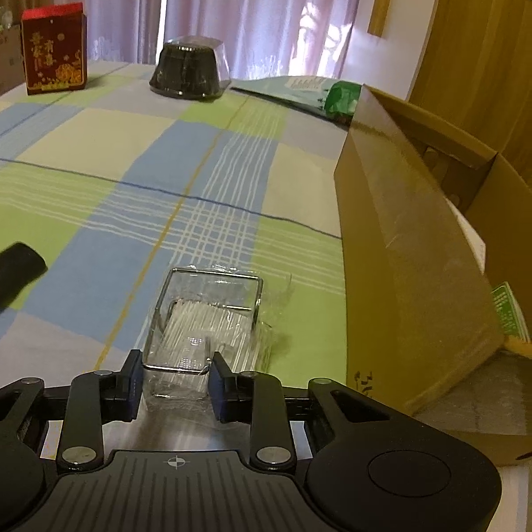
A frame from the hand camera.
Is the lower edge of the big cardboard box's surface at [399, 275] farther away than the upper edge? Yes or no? No.
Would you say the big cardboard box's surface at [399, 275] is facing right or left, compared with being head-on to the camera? Left.
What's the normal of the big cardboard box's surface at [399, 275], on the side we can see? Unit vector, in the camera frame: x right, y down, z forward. [-0.97, -0.24, -0.08]
